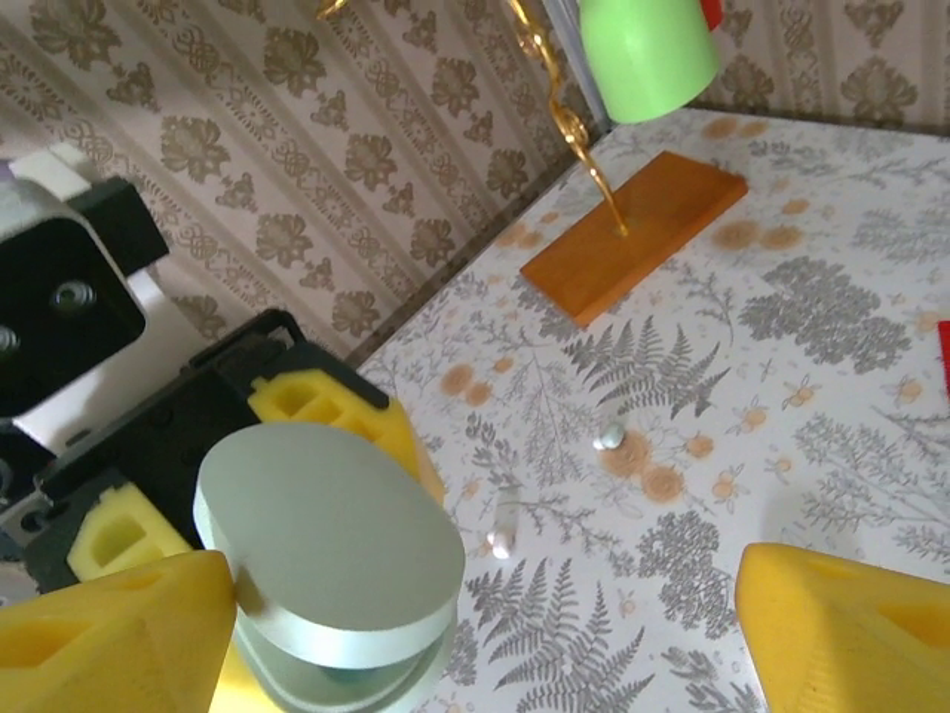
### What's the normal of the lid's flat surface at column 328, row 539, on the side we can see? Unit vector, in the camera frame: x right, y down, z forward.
[0.30, -0.81, -0.50]

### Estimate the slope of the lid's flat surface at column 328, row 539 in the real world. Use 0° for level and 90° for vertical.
50°

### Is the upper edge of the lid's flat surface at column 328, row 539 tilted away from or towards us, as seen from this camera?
Away from us

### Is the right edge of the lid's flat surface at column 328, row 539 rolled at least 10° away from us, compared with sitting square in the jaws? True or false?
True

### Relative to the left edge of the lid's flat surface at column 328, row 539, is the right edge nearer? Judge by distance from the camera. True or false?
False

